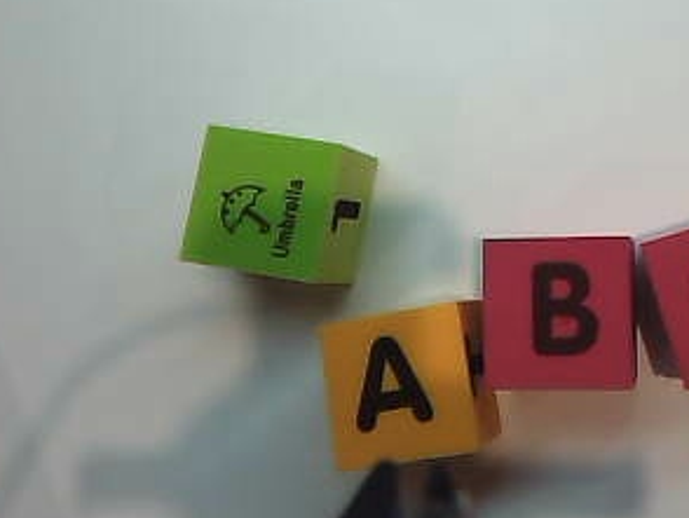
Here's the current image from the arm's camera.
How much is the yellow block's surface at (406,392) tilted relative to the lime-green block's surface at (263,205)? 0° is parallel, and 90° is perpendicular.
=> 4°
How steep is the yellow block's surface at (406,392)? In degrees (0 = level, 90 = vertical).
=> 4°
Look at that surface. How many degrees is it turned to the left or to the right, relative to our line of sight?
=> left by 15°
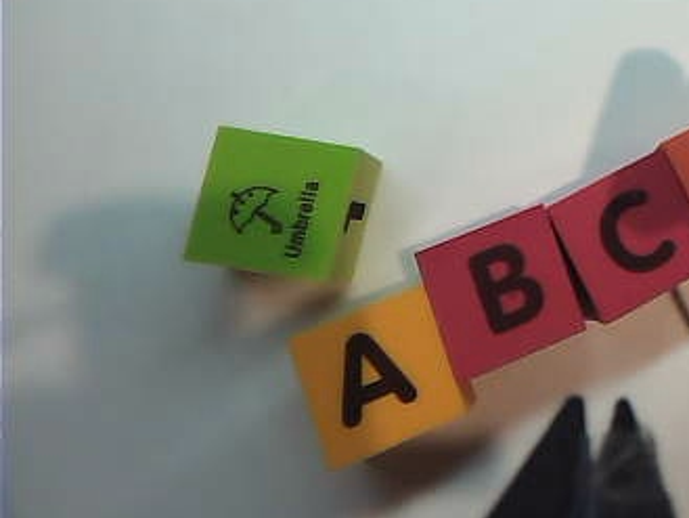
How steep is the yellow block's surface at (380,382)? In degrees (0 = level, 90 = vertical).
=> 1°
